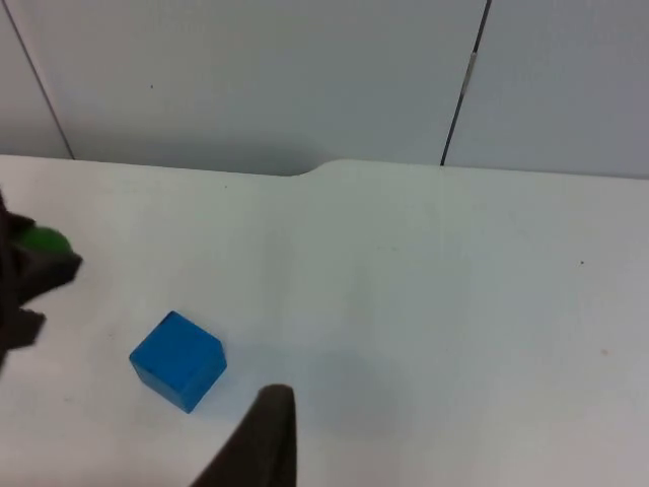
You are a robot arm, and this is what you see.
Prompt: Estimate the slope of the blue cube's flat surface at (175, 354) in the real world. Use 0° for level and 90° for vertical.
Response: 3 degrees

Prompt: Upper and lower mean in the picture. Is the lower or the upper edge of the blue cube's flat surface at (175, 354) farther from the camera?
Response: the upper edge

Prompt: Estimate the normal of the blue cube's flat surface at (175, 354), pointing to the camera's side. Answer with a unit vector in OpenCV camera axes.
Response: x=0.08, y=-0.60, z=-0.80

